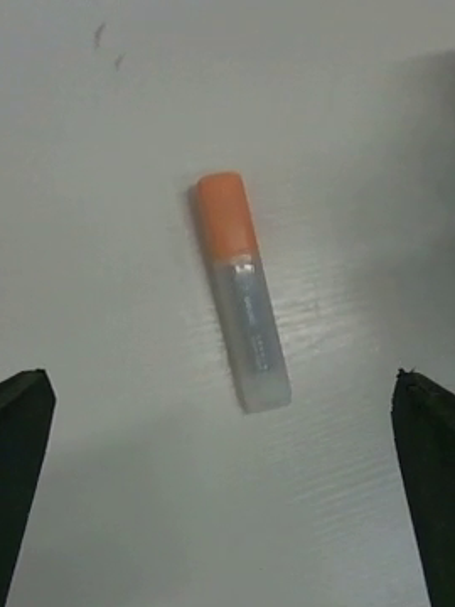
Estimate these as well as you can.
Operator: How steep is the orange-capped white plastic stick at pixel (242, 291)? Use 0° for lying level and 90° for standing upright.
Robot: 7 degrees
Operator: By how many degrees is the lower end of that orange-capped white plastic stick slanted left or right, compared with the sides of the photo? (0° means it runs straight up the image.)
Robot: 11 degrees right
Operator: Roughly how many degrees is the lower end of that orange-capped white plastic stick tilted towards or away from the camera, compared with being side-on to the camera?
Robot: 2 degrees away
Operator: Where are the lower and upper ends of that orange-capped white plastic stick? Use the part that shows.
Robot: (266, 409) and (219, 173)
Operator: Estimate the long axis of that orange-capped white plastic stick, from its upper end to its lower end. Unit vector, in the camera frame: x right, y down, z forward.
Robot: [0.20, 0.98, 0.04]
